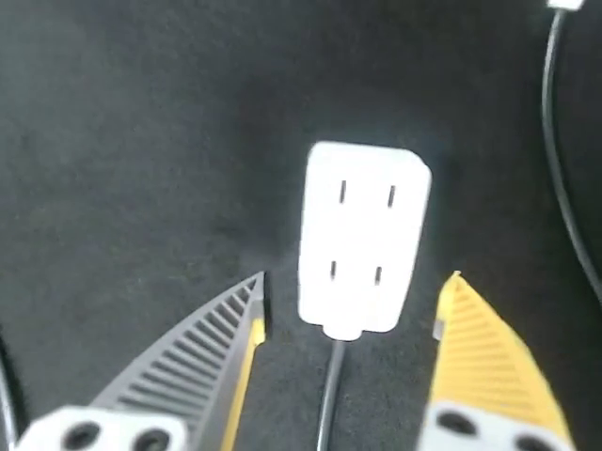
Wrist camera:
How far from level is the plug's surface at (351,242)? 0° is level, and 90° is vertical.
2°
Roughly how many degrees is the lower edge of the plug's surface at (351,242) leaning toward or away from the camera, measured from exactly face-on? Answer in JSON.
{"direction": "away", "degrees": 21}
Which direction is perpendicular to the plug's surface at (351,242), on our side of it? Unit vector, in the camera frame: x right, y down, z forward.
(-0.07, 0.32, -0.94)
